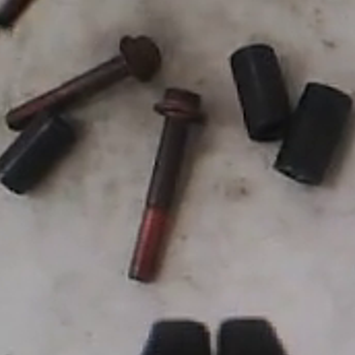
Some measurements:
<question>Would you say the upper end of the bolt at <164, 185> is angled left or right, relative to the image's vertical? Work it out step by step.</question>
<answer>Ends: upper <185, 90>; lower <142, 282>
Result: right</answer>
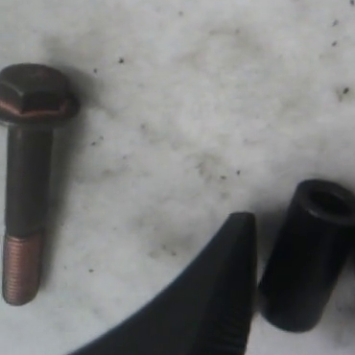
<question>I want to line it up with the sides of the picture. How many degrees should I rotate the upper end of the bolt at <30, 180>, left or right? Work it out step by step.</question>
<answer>Ends: upper <39, 64>; lower <22, 304>
Result: turn it 4° left</answer>
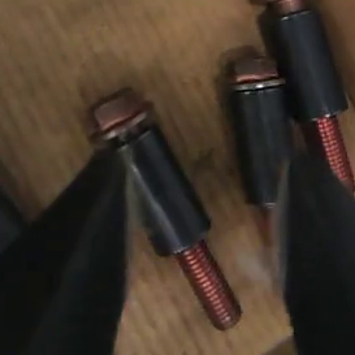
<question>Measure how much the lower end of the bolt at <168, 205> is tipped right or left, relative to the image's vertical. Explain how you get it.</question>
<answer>Ends: lower <229, 328>; upper <114, 94>
Result: 26° right</answer>
